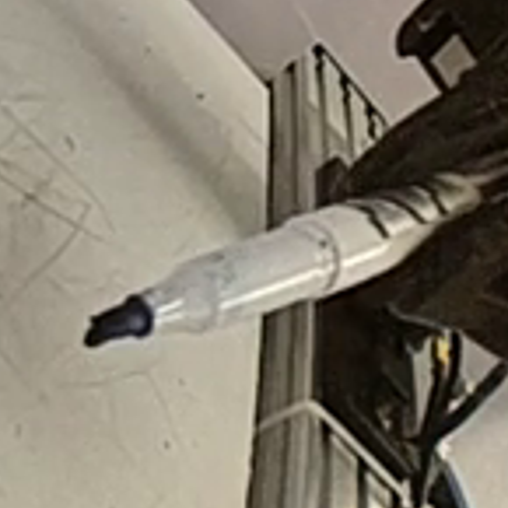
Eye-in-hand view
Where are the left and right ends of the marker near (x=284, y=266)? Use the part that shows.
(x=84, y=338) and (x=480, y=185)

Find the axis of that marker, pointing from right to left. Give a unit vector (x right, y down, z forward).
x=-0.70, y=0.23, z=-0.68

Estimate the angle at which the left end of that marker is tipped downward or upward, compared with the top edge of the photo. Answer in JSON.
{"direction": "down", "degrees": 21}

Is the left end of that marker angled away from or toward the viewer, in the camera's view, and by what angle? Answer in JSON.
{"direction": "toward", "degrees": 46}

